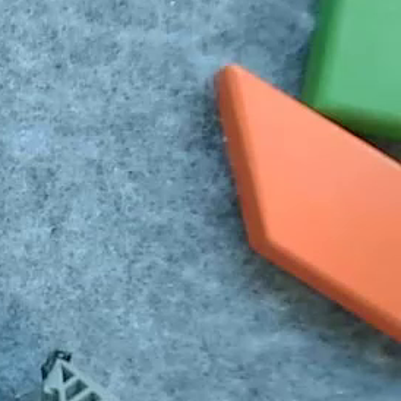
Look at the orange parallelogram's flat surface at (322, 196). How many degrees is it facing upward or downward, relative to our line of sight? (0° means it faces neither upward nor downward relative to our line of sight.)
upward by 9°
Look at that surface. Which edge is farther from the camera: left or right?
the right edge
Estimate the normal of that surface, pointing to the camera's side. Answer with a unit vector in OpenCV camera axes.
[0.25, -0.15, -0.96]
